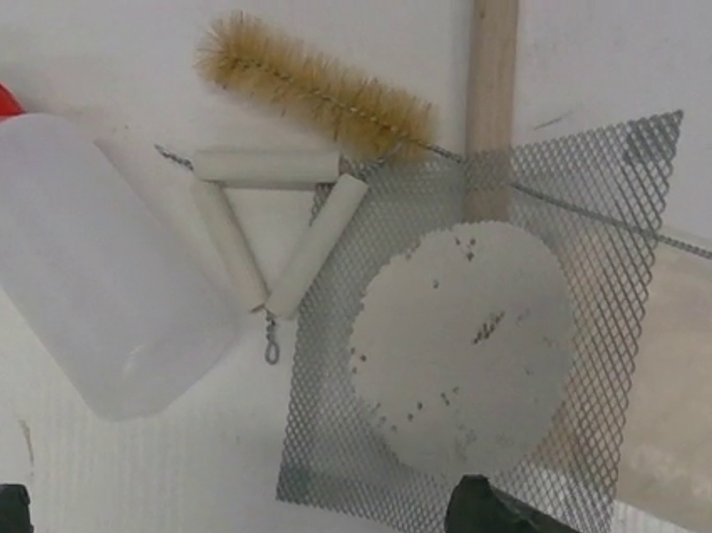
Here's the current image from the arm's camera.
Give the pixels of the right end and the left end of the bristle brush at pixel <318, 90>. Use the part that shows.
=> <430, 142> and <203, 37>
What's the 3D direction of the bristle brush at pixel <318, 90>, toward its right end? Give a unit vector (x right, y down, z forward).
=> (0.87, 0.46, -0.20)
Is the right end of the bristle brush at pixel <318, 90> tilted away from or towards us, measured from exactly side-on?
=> towards us
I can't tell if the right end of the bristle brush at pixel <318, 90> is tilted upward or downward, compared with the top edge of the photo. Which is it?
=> downward
